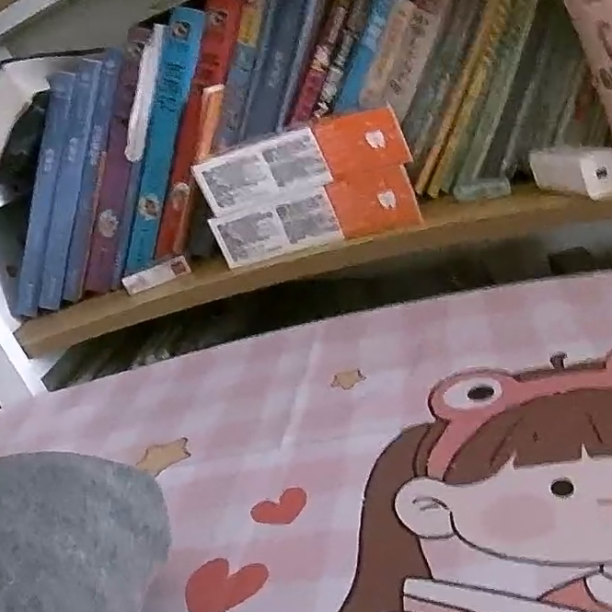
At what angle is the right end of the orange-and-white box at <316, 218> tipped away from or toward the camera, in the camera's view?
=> Toward the camera by 10°.
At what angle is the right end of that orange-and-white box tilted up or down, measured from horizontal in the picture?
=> Up by 16°.
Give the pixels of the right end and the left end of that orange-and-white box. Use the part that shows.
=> <414, 192> and <219, 247>
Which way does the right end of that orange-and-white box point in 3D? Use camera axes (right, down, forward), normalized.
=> (0.94, -0.27, -0.22)
